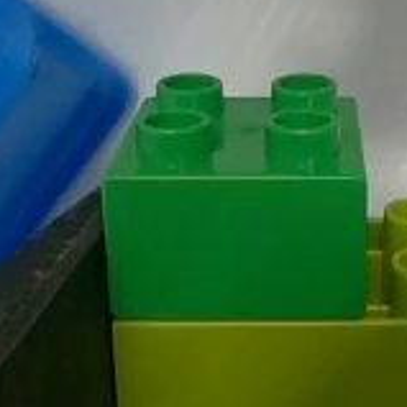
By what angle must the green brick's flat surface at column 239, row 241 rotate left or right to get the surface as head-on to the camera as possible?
Turn it right by 6°
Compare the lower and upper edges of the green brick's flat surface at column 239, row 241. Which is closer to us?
Upper
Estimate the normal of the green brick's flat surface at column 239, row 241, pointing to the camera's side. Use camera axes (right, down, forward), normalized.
(-0.13, 0.38, -0.91)
